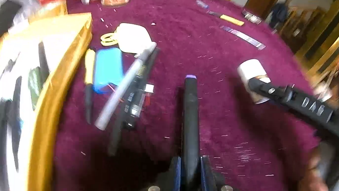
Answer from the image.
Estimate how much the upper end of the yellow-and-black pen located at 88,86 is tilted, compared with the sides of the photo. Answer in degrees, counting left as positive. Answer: -1
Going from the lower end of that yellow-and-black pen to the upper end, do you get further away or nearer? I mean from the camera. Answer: further away
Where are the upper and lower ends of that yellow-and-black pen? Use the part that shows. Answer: 91,49 and 89,124
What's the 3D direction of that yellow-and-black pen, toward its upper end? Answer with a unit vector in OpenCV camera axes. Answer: x=-0.30, y=-0.80, z=0.52
